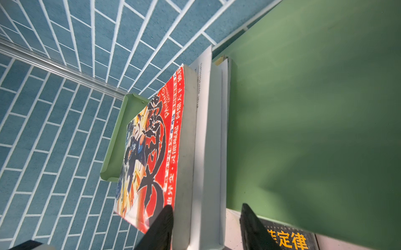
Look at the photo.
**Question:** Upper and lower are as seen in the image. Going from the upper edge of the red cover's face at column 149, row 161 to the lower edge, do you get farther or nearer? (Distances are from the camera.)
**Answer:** nearer

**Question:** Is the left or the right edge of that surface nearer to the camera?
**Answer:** right

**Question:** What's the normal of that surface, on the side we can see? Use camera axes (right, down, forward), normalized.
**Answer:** x=-0.78, y=-0.25, z=-0.58

